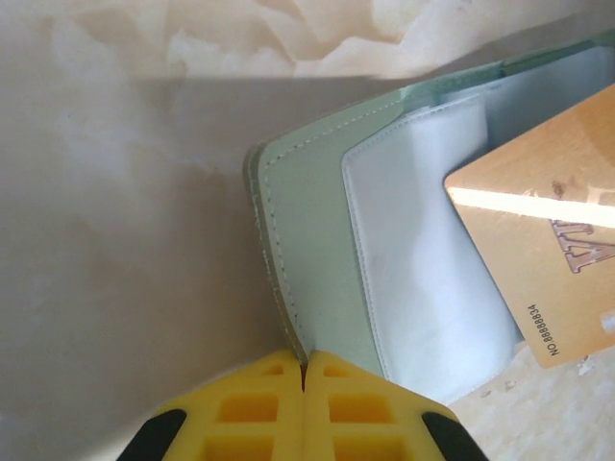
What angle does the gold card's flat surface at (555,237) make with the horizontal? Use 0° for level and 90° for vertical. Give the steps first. Normal (right, down, forward): [-0.21, 0.45, -0.87]
Up: [0.47, 0.17, -0.87]
Result: 43°
